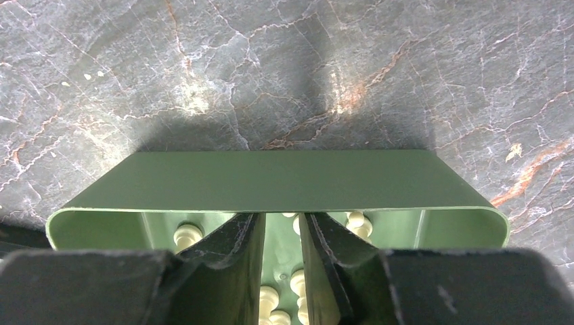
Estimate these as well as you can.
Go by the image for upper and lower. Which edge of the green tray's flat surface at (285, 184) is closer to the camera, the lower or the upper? the lower edge
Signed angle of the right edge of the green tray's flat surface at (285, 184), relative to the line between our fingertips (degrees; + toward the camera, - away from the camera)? 1
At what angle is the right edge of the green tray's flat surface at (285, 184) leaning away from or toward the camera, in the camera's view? 3 deg toward the camera
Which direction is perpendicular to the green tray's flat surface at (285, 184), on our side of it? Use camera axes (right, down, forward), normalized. x=-0.02, y=-0.91, z=-0.40
